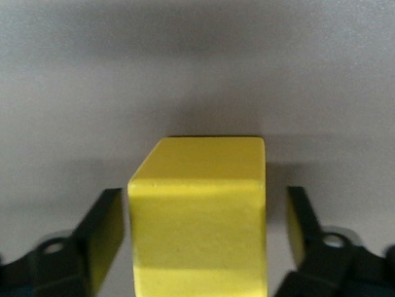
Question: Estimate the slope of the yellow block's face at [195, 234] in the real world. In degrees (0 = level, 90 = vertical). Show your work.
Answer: Normal (right, down, forward): [-0.14, 0.30, -0.94]
Up: [-0.16, 0.34, -0.93]
Result: 3 deg.

